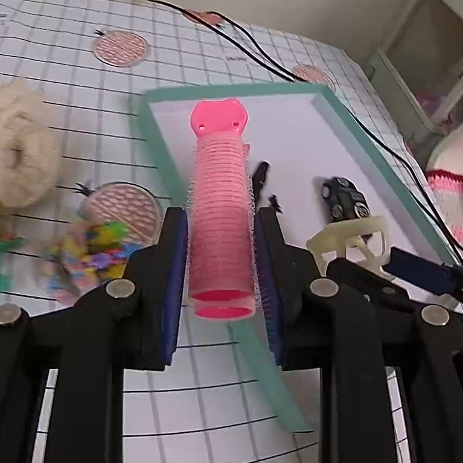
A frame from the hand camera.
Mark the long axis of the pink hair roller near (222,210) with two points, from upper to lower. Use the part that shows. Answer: (222,99) and (222,320)
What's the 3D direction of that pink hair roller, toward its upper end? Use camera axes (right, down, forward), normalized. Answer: x=-0.02, y=-0.84, z=0.54
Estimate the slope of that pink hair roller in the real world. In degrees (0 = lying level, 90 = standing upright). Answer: 3 degrees
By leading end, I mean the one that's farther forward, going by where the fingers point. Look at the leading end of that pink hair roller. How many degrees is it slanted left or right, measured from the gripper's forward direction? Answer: right by 1 degree
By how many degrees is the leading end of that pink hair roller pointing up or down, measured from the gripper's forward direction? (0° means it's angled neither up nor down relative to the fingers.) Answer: up by 25 degrees
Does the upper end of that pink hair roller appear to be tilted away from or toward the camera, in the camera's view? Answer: away from the camera
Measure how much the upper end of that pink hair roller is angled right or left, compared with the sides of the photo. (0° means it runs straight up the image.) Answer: 0 degrees
